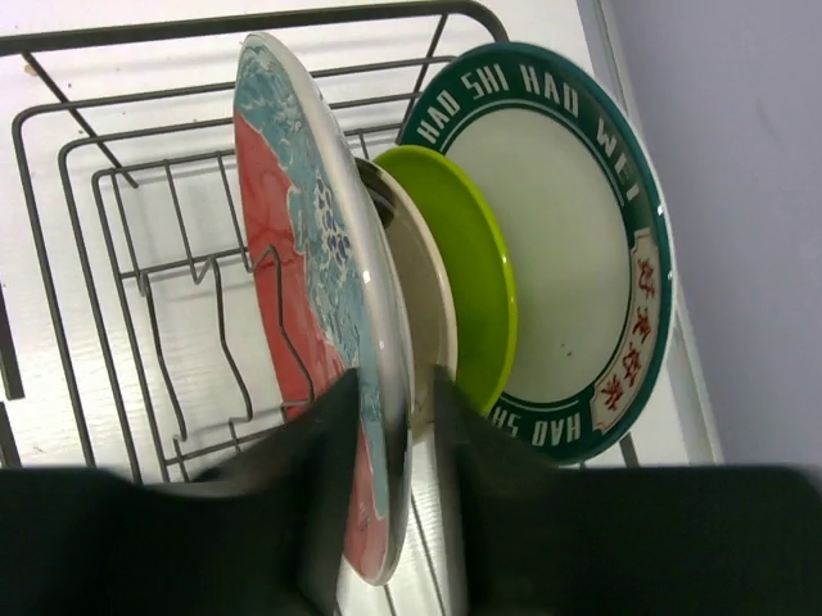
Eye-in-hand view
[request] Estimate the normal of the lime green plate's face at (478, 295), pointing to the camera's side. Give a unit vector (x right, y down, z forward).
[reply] x=-0.79, y=0.14, z=-0.60
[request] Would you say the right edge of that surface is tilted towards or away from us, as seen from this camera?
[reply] towards
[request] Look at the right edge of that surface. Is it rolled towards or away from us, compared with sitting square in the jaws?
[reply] towards
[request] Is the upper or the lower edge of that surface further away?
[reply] lower
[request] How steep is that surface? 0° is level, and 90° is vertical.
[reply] 69 degrees
